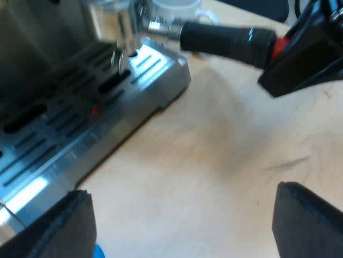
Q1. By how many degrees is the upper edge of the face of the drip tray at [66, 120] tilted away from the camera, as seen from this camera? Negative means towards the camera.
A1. 44

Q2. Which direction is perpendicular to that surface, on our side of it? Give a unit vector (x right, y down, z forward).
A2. [0.03, -0.66, -0.75]

